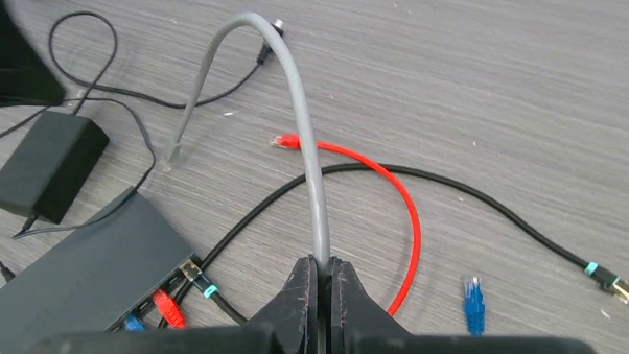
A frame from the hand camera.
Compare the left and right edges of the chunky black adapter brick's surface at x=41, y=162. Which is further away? Left.
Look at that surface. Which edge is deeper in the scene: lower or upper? Upper.
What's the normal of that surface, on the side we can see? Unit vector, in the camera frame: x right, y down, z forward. x=-0.11, y=-0.53, z=-0.84
